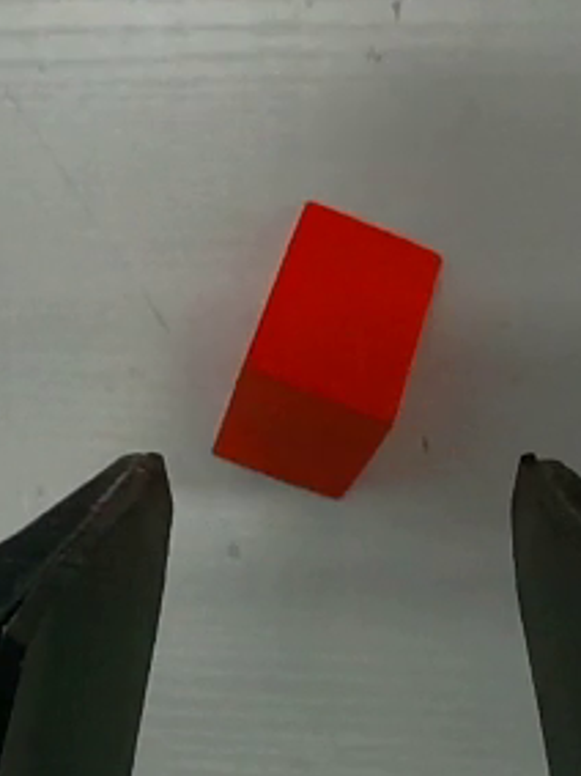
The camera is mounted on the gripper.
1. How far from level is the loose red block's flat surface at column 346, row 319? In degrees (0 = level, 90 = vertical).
45 degrees
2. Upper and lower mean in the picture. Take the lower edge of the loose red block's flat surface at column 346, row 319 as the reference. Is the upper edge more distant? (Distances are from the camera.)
Yes
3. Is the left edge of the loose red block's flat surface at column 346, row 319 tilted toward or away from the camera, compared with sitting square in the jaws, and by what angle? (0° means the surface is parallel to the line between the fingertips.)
Toward by 14 degrees
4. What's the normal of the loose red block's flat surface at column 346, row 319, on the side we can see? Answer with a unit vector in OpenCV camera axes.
x=0.19, y=-0.44, z=-0.88
